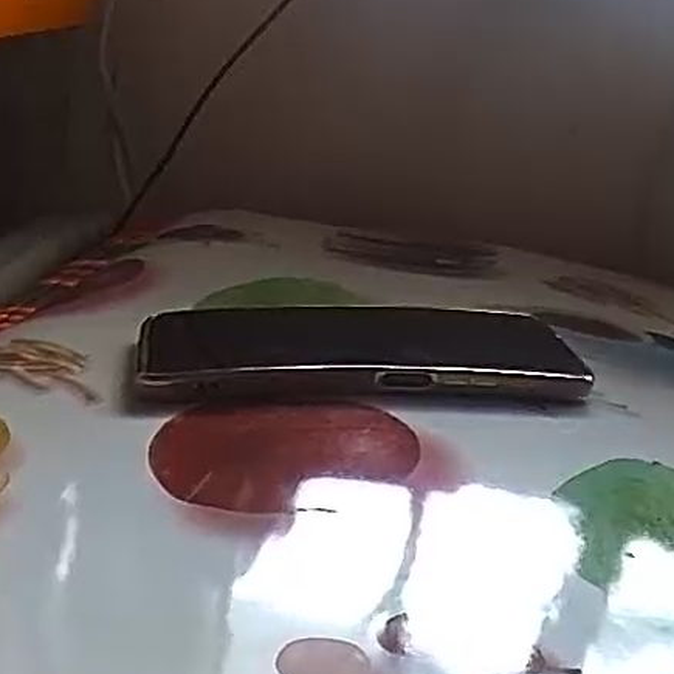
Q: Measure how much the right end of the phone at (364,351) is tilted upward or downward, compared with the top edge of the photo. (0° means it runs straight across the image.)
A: downward by 1°
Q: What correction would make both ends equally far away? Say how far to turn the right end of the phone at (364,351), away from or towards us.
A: turn it towards us by 8°
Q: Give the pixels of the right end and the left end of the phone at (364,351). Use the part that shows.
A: (594,369) and (134,358)
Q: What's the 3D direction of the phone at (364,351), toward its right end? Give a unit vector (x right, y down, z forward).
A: (0.99, 0.05, 0.11)
